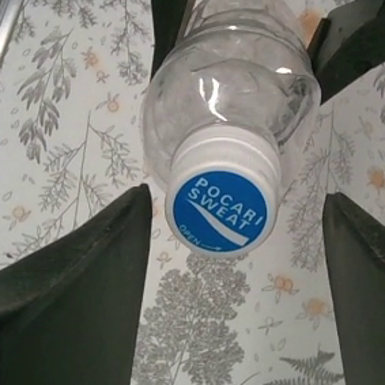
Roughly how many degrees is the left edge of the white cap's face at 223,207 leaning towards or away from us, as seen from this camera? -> 5° away
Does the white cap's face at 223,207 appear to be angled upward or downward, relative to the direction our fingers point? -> up
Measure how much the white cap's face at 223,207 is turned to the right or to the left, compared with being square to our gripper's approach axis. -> 2° left
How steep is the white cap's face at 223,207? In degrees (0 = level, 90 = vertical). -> 44°
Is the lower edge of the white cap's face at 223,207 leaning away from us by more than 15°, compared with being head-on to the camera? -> yes
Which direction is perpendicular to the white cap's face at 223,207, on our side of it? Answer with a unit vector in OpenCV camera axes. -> x=-0.12, y=0.50, z=-0.86
